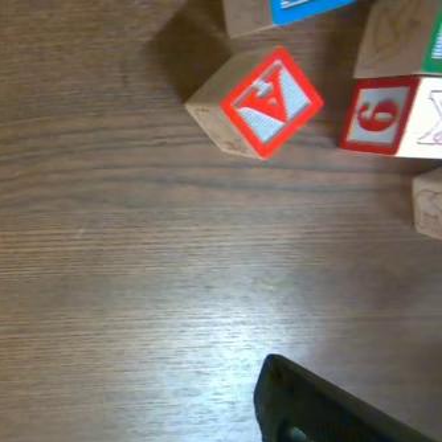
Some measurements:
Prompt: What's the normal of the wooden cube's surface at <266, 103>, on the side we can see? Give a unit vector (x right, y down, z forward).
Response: x=0.46, y=0.25, z=-0.85

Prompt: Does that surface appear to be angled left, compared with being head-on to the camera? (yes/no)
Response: no

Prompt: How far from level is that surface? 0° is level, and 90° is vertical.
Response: 0°

